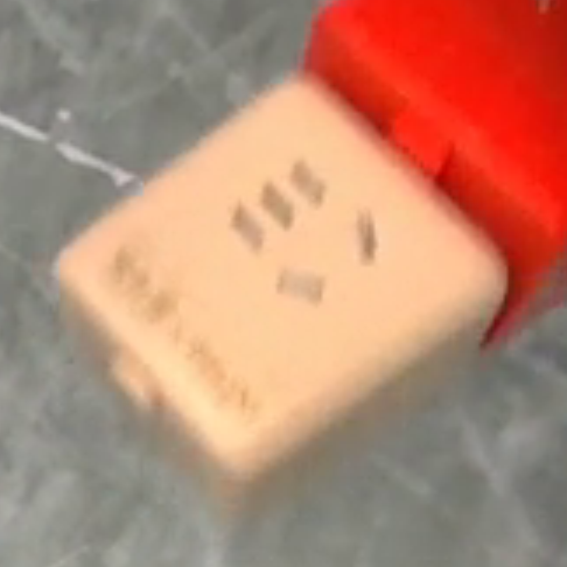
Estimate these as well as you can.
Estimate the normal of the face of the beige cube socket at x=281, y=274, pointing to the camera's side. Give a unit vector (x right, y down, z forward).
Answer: x=0.02, y=-0.34, z=-0.94
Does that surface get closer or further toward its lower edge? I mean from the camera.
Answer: closer
